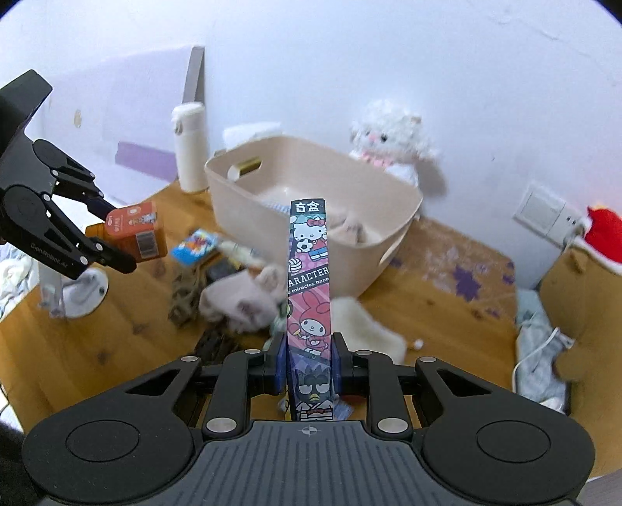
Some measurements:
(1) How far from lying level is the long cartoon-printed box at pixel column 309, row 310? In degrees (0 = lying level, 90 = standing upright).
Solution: 23°
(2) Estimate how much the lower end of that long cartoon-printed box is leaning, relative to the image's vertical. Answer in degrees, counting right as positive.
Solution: 0
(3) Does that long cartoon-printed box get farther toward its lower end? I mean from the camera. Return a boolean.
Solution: false
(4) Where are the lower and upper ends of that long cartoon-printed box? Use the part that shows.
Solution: column 308, row 420 and column 309, row 199
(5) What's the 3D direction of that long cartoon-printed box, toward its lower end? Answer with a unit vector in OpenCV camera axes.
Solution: (0.00, 0.91, -0.41)
